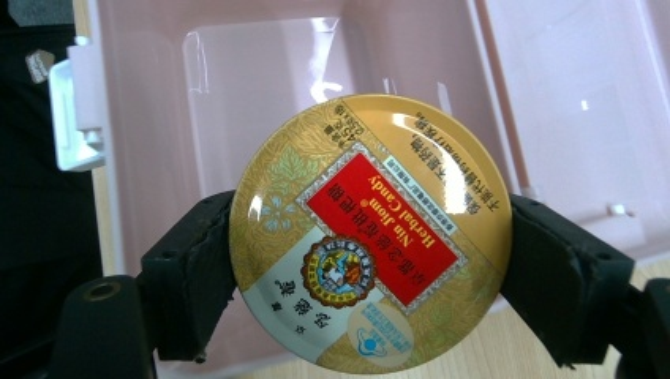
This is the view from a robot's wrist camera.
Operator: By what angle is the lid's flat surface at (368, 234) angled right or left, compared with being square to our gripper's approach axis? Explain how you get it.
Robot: Normal (right, down, forward): x=0.04, y=0.06, z=-1.00
Fingers: x=-0.01, y=-0.31, z=0.95
Result: 2° right
